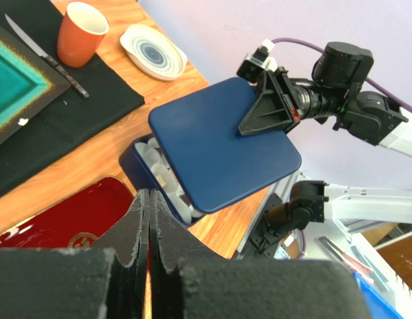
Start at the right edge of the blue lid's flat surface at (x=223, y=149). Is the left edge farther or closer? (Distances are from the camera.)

closer

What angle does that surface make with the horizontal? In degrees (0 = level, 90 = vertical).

27 degrees

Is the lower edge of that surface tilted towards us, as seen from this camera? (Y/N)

Y

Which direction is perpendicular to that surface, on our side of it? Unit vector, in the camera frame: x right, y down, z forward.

(0.26, -0.44, -0.86)

